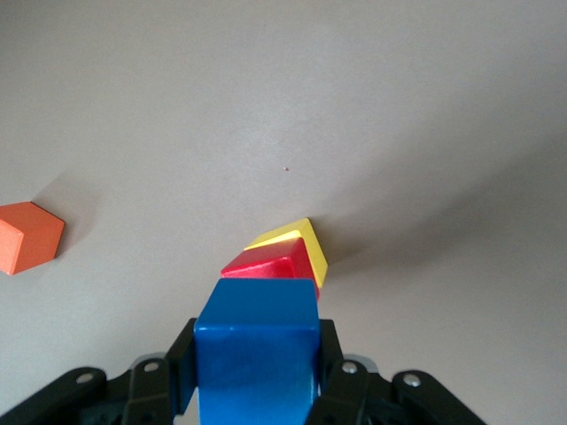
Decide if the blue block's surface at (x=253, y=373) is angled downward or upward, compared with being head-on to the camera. down
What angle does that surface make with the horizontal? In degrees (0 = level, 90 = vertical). 14°
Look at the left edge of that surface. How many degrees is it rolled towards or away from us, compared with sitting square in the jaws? 0°
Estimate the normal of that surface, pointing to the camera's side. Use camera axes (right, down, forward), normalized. x=0.00, y=0.09, z=-1.00
